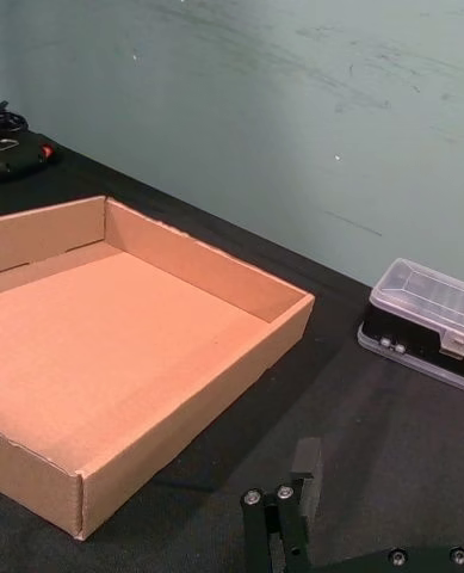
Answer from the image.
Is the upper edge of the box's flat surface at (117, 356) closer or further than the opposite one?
further
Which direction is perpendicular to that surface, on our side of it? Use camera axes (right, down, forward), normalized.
(0.16, -0.84, -0.52)
